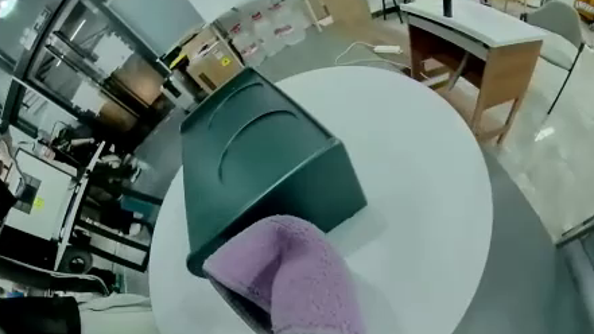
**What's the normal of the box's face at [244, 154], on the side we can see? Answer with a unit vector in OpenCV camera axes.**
(-0.46, -0.59, -0.66)

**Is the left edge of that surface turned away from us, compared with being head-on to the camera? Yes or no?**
yes

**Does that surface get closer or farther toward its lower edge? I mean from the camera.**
closer

